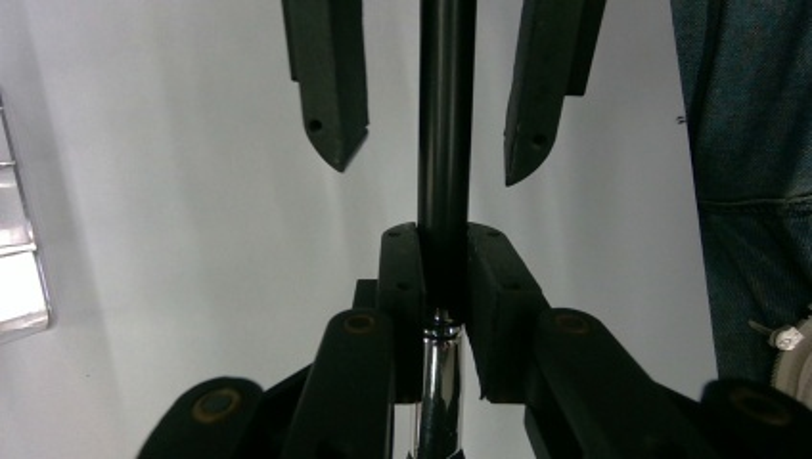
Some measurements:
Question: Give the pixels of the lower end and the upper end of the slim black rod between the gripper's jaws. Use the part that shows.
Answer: 442,320 and 448,0

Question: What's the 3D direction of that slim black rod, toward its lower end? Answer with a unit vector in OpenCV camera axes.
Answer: [0.00, 0.97, 0.25]

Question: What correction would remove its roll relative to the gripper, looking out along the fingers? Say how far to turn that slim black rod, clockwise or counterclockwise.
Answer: 0°

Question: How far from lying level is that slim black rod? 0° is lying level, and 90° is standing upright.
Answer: 9°

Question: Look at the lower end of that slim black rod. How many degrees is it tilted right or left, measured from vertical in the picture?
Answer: left by 1°

